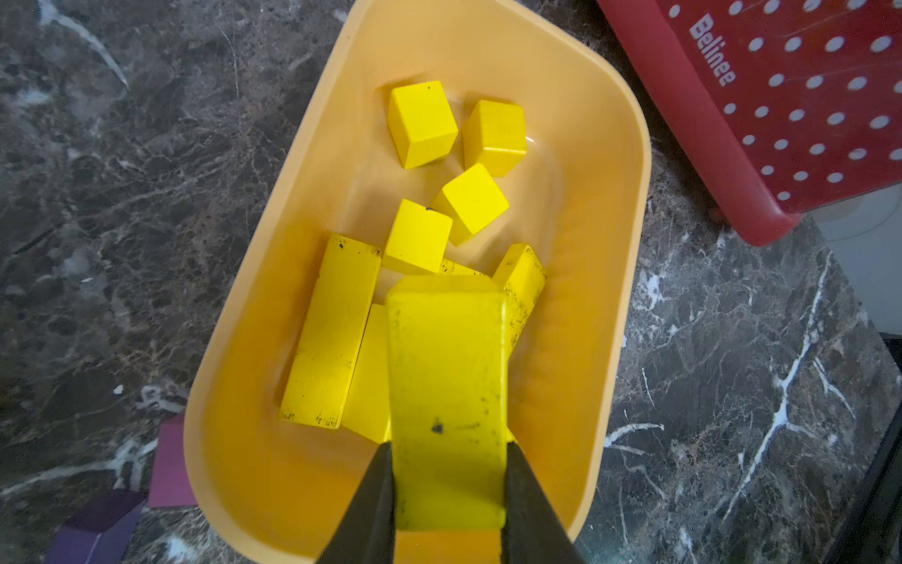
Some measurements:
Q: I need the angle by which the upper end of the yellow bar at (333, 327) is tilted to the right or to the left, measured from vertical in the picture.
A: right by 16 degrees
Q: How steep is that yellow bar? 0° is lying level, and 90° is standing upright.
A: 0 degrees
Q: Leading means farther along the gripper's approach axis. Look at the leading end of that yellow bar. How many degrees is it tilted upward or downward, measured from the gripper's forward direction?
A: up by 52 degrees
